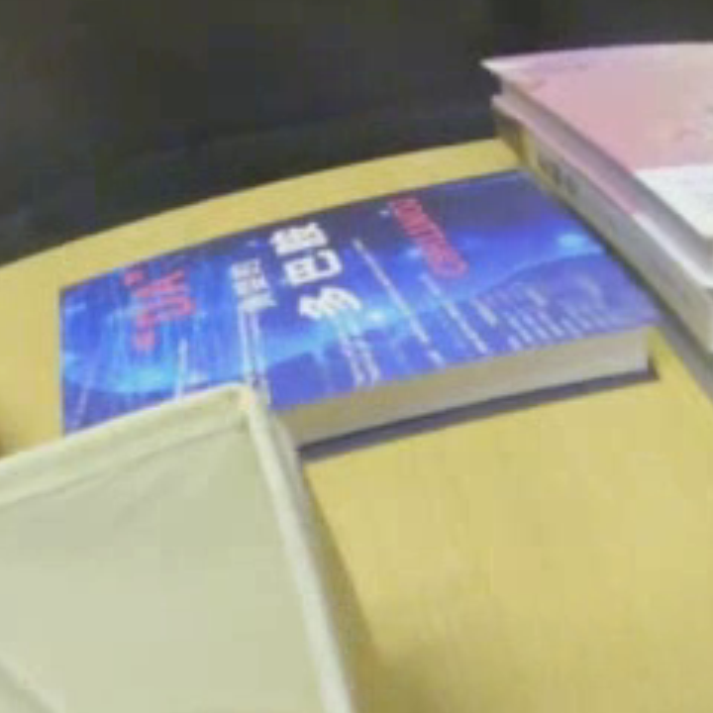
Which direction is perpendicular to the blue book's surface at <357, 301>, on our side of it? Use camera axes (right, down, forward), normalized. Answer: (-0.18, -0.76, -0.62)
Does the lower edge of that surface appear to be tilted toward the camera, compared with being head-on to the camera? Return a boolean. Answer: true
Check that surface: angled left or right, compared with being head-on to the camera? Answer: left
